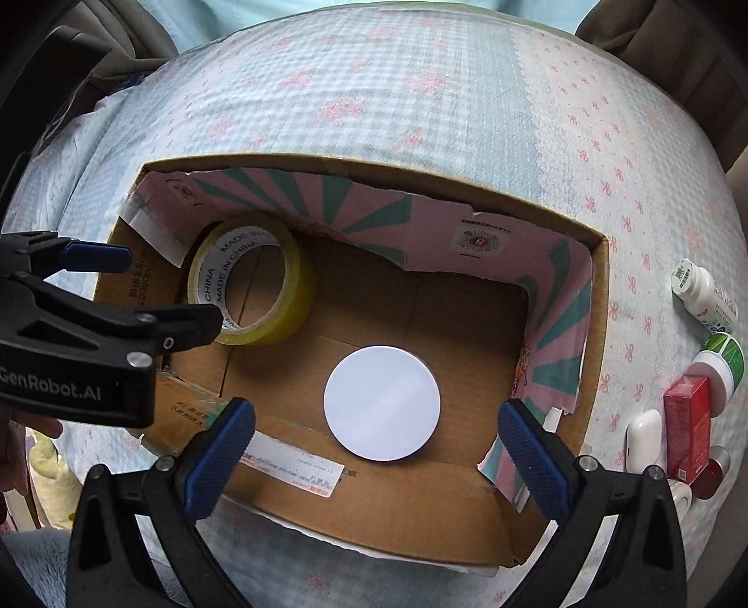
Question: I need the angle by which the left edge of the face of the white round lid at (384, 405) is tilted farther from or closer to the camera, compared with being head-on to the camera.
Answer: farther from the camera by 7 deg

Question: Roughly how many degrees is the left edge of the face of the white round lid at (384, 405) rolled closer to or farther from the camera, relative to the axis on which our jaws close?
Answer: farther from the camera by 9 deg

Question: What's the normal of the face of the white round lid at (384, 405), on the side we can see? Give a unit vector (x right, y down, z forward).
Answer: [-0.16, -0.19, -0.97]

